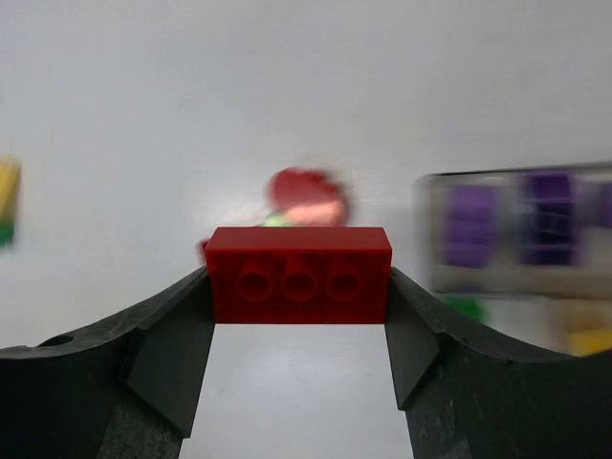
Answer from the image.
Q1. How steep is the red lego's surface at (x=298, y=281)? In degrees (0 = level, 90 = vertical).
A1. 29 degrees

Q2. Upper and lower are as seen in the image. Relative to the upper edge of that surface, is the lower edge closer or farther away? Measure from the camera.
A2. farther away

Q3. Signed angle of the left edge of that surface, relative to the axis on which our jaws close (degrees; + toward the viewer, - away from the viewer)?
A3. 0

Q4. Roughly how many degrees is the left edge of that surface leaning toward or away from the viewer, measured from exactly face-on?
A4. away by 3 degrees

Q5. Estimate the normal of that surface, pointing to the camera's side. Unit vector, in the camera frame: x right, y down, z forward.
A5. (-0.02, 0.43, -0.90)

